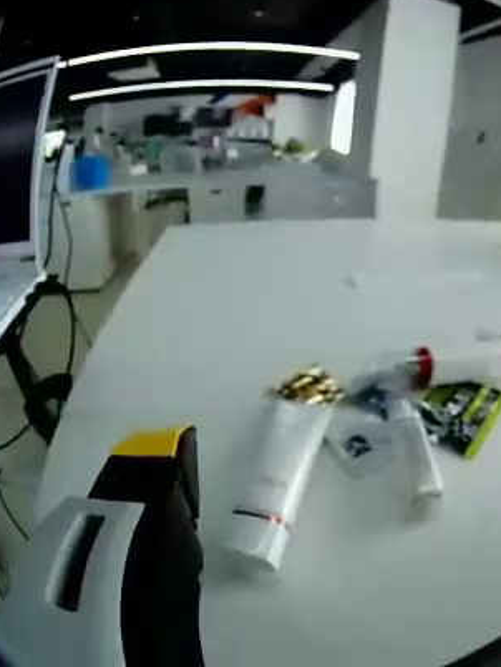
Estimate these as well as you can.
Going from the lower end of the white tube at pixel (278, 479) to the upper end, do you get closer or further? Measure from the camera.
Further.
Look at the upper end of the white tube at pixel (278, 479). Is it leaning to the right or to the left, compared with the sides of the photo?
Right.
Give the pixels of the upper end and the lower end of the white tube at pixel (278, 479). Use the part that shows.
(306, 394) and (252, 563)
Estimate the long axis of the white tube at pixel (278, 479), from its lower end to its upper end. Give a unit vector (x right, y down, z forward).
x=0.34, y=-0.38, z=0.86
